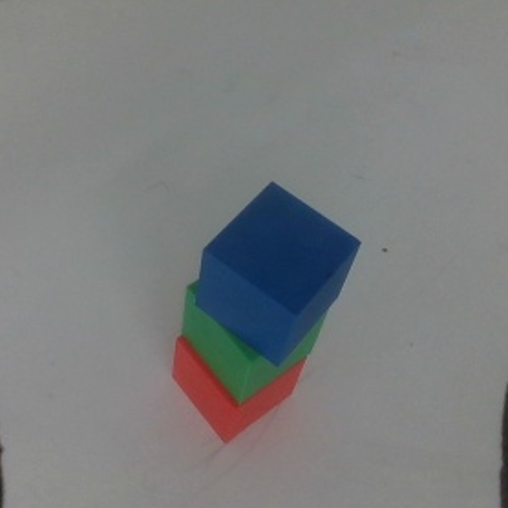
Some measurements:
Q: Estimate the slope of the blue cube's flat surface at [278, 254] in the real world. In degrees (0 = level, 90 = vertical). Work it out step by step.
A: Normal (right, down, forward): x=0.09, y=-0.54, z=-0.84
Up: x=0.07, y=-0.57, z=-0.82
Result: 2 degrees.
